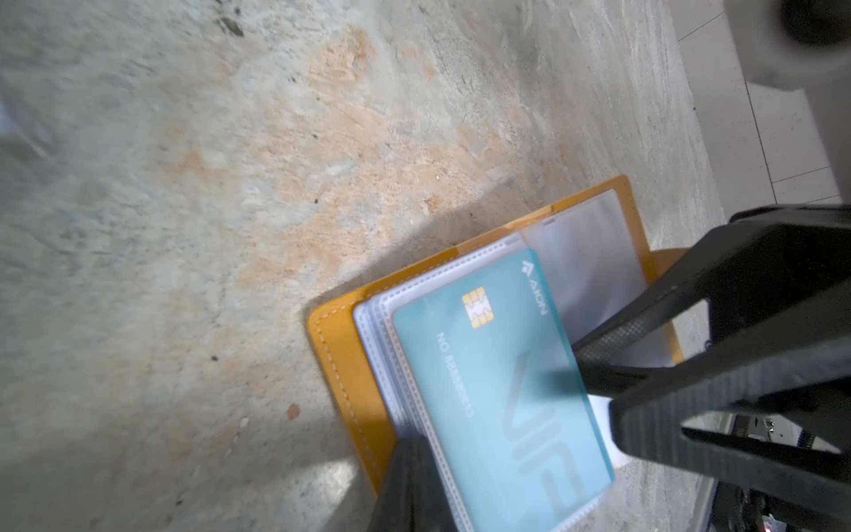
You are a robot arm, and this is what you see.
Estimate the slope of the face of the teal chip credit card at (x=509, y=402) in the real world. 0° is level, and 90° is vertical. 18 degrees
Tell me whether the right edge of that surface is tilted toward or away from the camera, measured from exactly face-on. Away
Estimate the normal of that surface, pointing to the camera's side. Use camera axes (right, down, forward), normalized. x=0.33, y=-0.10, z=-0.94
